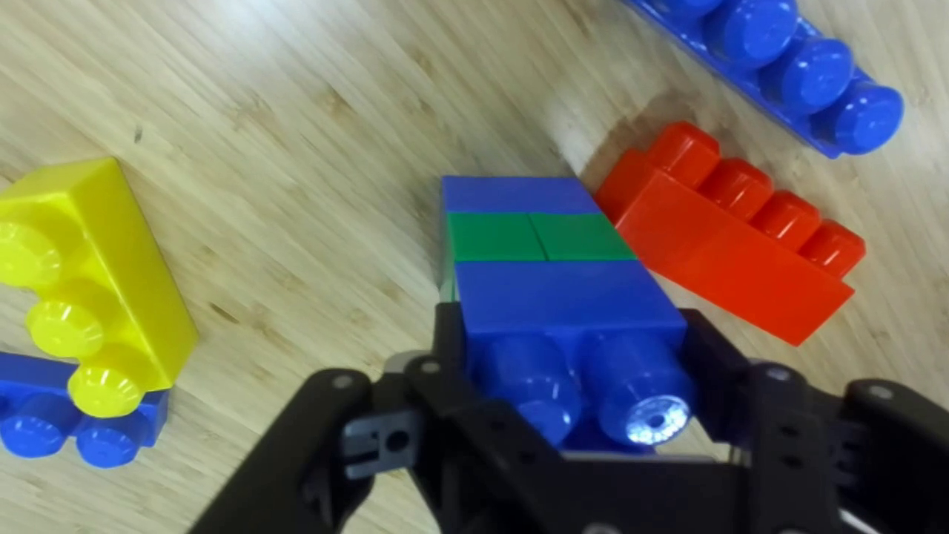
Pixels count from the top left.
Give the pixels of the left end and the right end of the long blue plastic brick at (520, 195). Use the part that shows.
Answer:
(442, 194) and (600, 196)
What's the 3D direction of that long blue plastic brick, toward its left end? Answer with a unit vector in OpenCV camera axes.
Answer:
(-1.00, -0.01, -0.04)
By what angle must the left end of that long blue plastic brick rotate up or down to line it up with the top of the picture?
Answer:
Turn it 1° down
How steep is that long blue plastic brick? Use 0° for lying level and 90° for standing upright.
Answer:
3°
